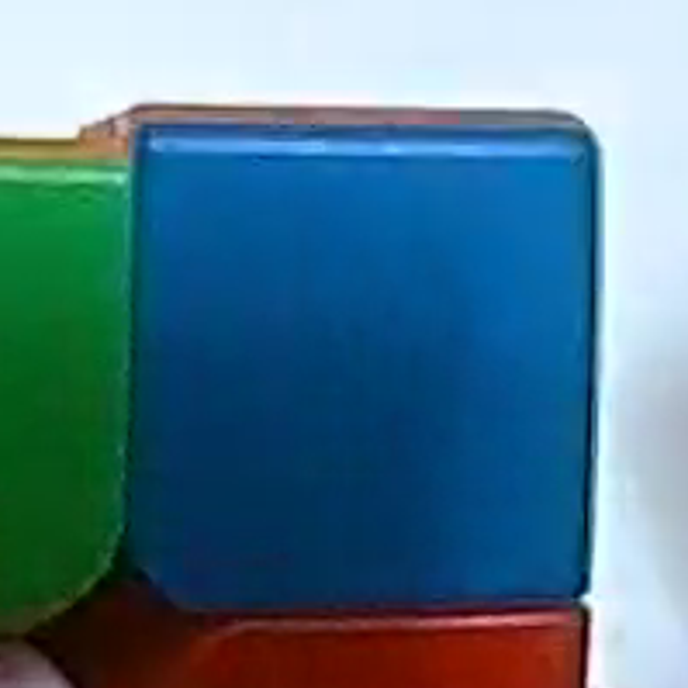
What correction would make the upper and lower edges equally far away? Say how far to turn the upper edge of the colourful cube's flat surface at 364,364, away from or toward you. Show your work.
Normal (right, down, forward): x=0.28, y=0.12, z=-0.95
Result: turn it away from me by 8°
